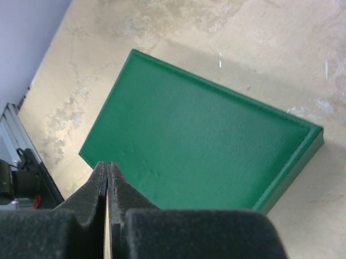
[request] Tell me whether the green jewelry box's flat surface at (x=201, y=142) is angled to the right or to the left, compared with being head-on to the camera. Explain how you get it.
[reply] Normal (right, down, forward): x=-0.45, y=-0.17, z=-0.88
Result: Left
